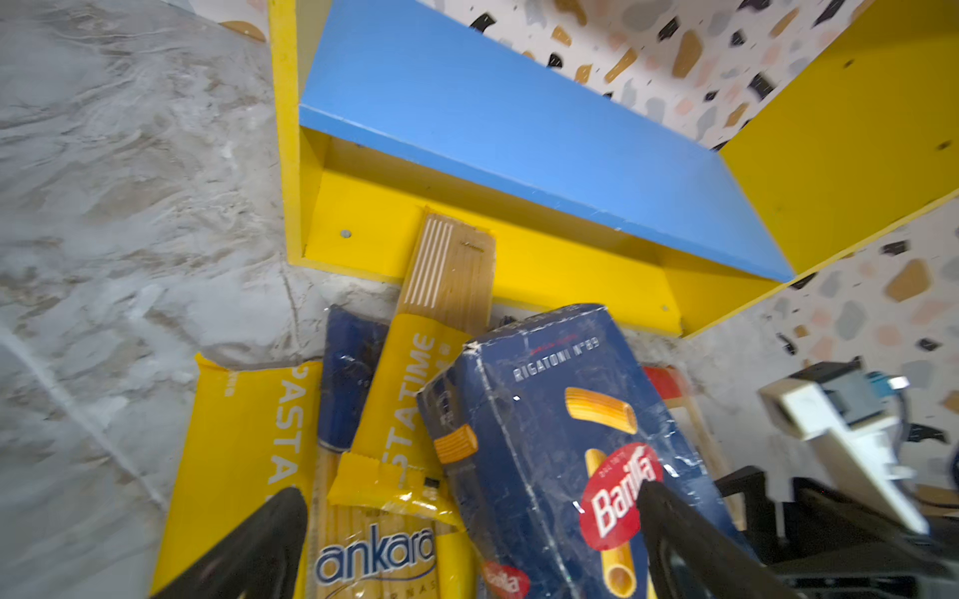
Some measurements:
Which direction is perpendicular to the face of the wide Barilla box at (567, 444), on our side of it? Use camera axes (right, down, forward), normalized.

(0.53, -0.49, -0.70)

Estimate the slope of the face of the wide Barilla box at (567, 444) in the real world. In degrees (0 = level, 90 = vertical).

8 degrees.

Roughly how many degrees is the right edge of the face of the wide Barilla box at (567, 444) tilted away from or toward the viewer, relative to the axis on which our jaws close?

30 degrees away from the viewer.

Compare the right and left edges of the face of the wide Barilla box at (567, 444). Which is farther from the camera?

The right edge.

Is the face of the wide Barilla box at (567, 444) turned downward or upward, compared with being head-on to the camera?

Upward.

